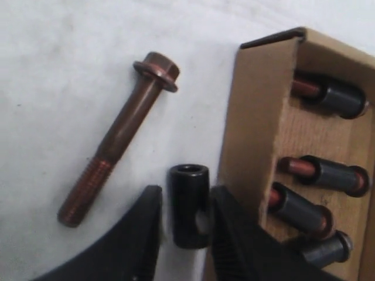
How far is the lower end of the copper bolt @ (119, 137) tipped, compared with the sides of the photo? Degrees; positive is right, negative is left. -31
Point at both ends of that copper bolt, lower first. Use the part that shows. (65, 225) and (166, 57)
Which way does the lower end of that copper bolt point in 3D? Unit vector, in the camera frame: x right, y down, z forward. (-0.49, 0.87, -0.08)
